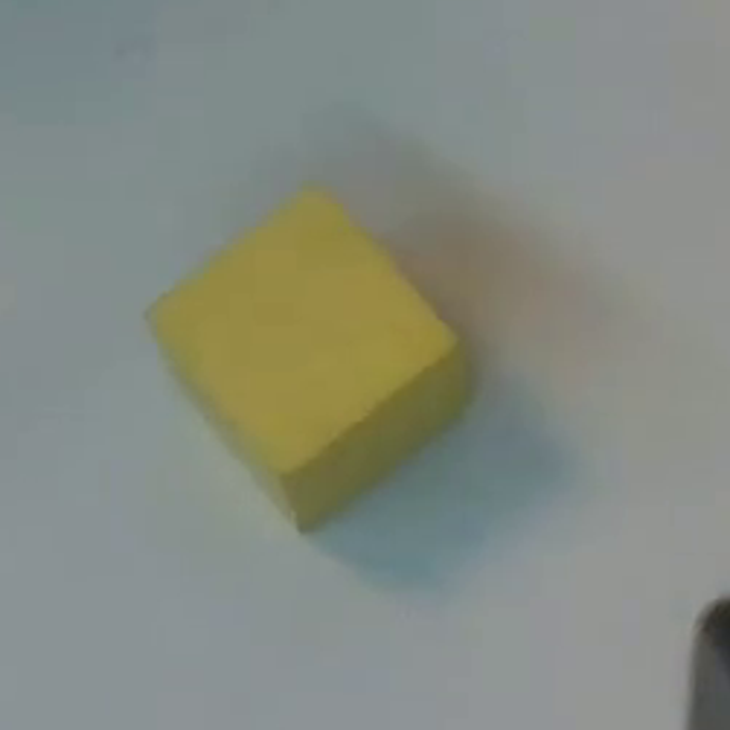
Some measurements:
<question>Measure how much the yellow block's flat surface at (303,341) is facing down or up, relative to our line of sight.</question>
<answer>18° up</answer>
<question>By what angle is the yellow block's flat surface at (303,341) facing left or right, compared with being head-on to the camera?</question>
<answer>5° left</answer>
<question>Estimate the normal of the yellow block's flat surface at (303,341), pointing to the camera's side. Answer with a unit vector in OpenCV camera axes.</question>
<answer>x=-0.06, y=-0.30, z=-0.95</answer>
